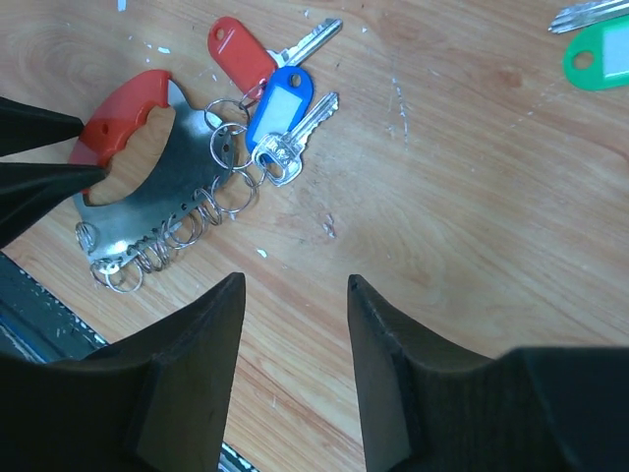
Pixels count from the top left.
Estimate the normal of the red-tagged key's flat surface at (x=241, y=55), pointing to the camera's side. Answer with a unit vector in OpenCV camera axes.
(-0.42, 0.18, -0.89)
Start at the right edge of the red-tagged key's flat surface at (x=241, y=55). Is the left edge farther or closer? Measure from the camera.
farther
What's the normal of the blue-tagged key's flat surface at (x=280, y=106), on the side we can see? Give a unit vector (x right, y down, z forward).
(-0.28, 0.28, -0.92)
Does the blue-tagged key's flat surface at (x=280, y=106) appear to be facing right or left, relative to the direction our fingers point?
left
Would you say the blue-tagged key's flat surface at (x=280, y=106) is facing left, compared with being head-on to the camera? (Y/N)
Y
